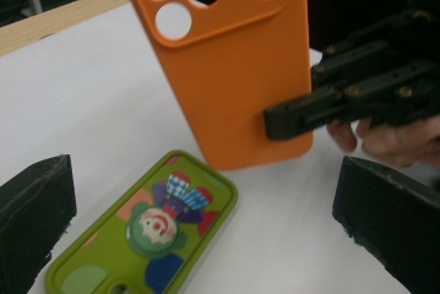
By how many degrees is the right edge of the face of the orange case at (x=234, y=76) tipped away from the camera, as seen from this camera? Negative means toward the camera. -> 8
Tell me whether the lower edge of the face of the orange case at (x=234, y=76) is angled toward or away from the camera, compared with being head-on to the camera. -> away
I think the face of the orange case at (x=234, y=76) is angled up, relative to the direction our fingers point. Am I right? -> no
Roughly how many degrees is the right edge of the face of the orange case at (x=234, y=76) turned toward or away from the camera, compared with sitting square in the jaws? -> toward by 2°
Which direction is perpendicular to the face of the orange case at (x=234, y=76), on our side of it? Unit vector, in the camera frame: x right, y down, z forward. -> x=0.06, y=0.70, z=-0.71
